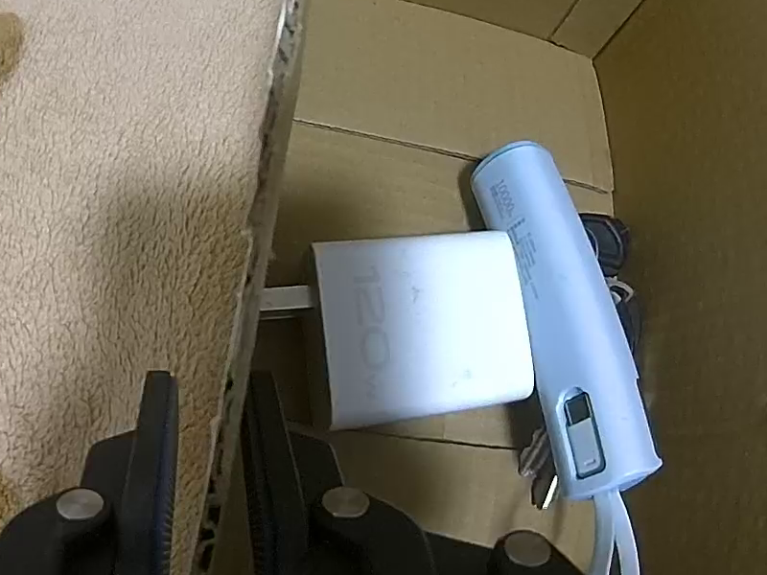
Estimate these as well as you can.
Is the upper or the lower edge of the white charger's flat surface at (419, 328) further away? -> upper
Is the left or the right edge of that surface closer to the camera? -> left
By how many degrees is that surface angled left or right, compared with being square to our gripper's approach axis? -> left by 1°
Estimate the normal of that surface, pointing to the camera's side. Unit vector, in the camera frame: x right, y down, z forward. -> (0.28, -0.23, -0.93)
